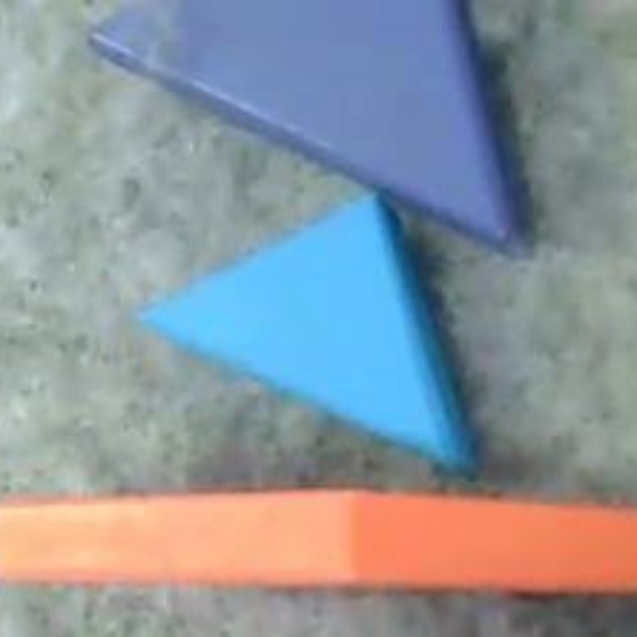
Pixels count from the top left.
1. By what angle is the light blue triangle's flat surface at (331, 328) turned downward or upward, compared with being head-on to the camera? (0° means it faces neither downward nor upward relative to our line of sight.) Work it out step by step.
Normal (right, down, forward): [-0.42, -0.28, -0.87]
Result: up by 17°
